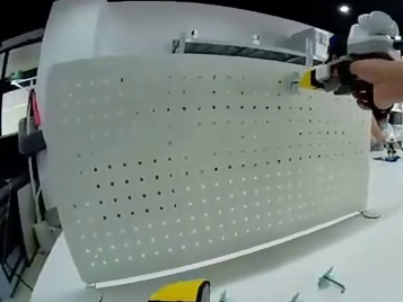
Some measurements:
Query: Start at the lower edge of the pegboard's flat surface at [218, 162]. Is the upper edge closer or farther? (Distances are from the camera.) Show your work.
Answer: Normal (right, down, forward): (0.24, 0.10, -0.96)
Result: closer
